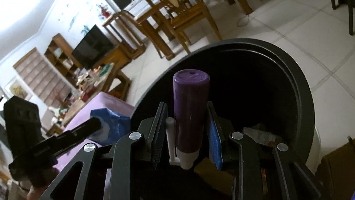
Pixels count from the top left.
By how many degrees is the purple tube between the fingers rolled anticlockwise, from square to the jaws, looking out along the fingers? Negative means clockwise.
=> -2
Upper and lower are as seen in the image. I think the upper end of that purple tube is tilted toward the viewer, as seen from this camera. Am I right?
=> yes
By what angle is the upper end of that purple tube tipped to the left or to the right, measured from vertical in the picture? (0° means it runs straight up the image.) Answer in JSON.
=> {"direction": "right", "degrees": 4}
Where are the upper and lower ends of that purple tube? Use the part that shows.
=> 193,69 and 187,153
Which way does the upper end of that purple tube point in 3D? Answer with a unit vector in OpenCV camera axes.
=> [0.02, -0.88, -0.48]
